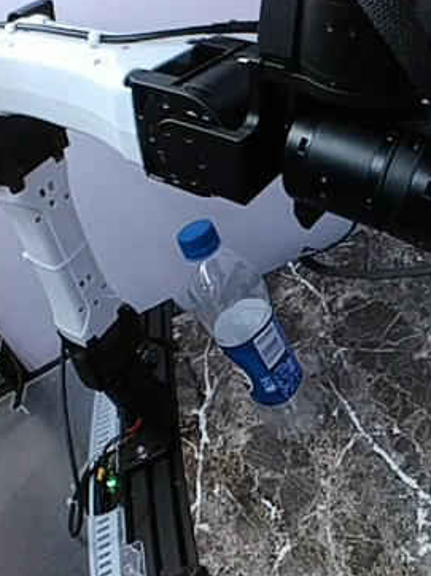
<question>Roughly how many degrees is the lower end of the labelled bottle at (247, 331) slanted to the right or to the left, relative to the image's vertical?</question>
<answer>right by 29°</answer>
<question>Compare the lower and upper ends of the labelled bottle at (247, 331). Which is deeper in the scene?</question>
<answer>lower</answer>
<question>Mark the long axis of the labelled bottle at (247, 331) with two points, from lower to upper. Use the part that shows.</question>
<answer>(308, 436) and (190, 223)</answer>
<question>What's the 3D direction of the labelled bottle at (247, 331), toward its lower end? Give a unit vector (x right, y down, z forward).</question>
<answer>[0.44, 0.79, 0.42]</answer>
